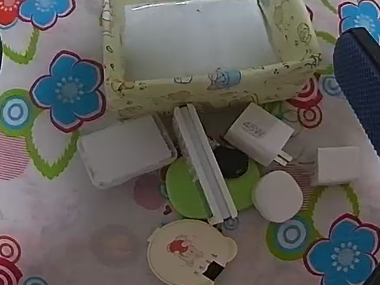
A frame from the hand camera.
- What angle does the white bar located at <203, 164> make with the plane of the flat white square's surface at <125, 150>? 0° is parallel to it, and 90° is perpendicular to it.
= 1°
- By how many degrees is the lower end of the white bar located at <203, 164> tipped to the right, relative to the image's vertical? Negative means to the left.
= 23
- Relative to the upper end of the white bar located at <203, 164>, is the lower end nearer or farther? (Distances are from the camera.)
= nearer
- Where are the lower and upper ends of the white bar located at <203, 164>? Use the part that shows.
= <228, 222> and <178, 106>
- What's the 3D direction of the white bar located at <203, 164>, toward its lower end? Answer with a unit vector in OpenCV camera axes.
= x=0.36, y=0.91, z=-0.22
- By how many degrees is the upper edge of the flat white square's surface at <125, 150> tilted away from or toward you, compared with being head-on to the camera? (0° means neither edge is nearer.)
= away by 12°
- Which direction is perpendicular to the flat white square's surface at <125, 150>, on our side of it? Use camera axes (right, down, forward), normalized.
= x=0.05, y=-0.24, z=-0.97
